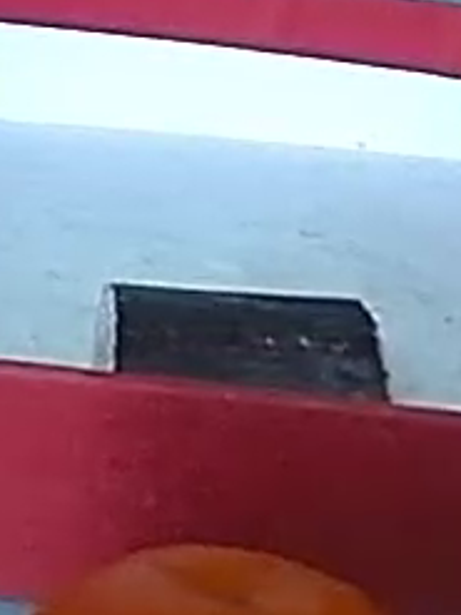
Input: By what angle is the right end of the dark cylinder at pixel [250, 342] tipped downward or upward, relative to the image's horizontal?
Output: 4° down
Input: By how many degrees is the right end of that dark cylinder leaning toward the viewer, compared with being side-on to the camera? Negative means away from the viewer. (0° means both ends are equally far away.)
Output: -7
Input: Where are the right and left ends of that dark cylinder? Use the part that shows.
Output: [393, 353] and [106, 332]
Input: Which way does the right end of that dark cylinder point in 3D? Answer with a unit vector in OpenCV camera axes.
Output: [0.99, 0.07, 0.11]
